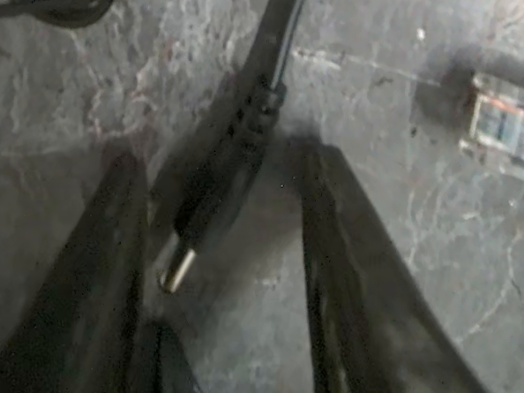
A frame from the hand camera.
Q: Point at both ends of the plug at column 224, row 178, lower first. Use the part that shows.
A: column 163, row 289 and column 277, row 81
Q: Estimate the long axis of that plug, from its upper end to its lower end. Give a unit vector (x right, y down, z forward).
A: (-0.49, 0.71, 0.51)
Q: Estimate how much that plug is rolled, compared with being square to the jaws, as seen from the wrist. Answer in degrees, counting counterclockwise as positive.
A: -29
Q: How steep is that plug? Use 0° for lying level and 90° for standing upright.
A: 3 degrees
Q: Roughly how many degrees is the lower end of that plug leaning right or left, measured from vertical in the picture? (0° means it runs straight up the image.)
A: 29 degrees left
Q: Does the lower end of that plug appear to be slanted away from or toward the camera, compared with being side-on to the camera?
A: Away
